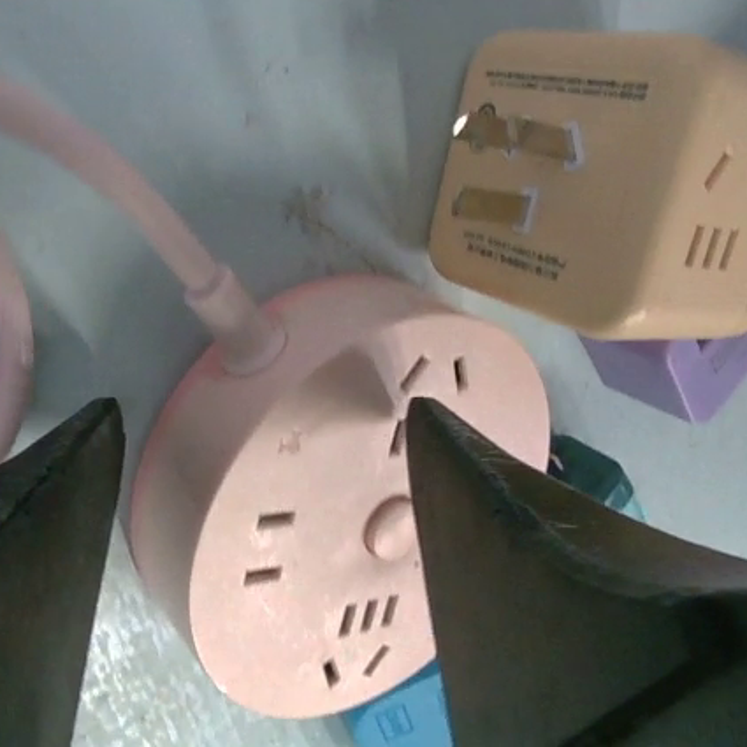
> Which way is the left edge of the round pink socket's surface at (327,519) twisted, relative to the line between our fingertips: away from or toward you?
Toward me
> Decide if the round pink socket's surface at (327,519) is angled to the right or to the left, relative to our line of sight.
To the right
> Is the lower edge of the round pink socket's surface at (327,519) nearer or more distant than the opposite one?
More distant
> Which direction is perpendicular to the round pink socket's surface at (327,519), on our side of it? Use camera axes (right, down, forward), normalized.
x=0.61, y=0.35, z=-0.71
